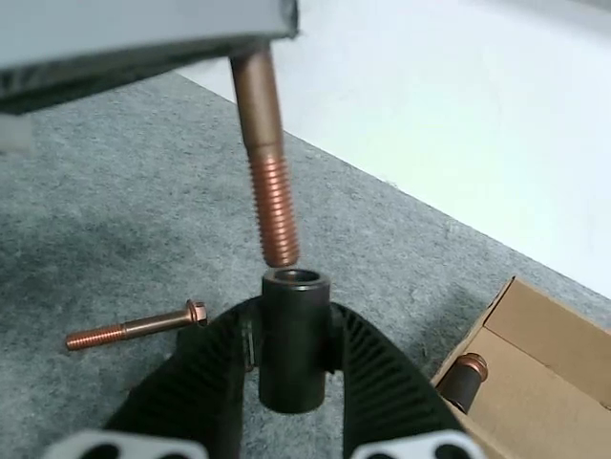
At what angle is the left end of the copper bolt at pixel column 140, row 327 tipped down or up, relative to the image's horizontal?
Down by 13°
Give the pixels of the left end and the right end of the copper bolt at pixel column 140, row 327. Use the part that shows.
column 66, row 344 and column 206, row 312
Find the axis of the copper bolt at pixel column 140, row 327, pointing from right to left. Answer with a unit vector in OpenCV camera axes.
(-0.90, 0.14, -0.41)
